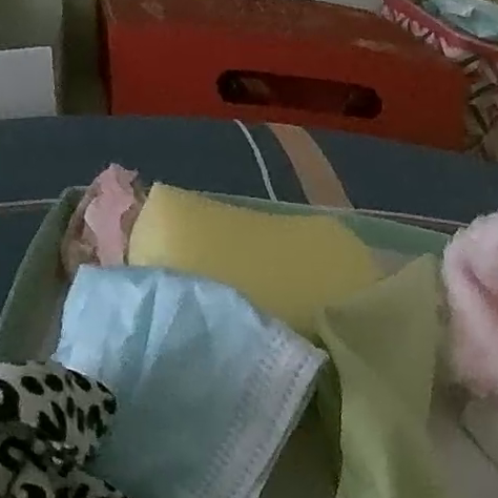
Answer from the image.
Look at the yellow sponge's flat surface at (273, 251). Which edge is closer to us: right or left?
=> The left edge
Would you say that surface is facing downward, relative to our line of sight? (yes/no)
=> No
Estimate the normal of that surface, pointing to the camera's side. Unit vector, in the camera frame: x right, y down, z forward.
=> x=0.46, y=-0.70, z=-0.54
